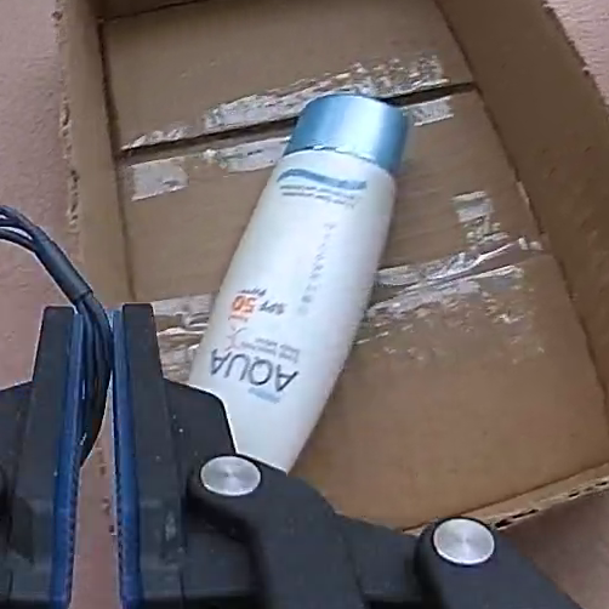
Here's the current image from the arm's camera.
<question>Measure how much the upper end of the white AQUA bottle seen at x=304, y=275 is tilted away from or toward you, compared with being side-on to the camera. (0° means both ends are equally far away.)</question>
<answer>27 degrees away</answer>
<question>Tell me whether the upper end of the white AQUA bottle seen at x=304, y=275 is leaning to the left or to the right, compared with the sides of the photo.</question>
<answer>right</answer>
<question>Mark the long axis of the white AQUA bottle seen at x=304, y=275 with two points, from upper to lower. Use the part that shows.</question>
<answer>x=366, y=94 and x=232, y=452</answer>
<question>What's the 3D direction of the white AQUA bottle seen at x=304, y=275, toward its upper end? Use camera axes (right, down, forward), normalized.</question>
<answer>[0.32, -0.86, 0.40]</answer>
